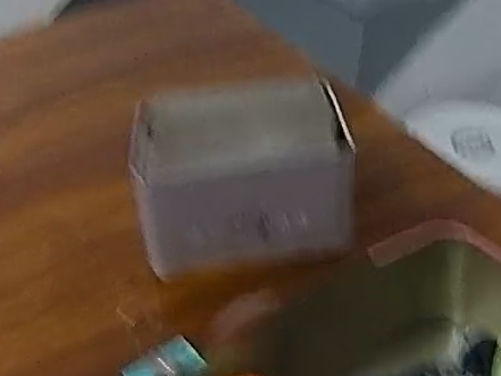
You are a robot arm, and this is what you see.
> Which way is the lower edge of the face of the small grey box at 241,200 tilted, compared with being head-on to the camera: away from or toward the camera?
Away.
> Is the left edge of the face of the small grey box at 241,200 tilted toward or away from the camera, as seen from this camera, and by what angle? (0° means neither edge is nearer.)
6 deg toward.
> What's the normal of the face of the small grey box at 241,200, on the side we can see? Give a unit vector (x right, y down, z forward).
x=0.10, y=0.48, z=-0.87
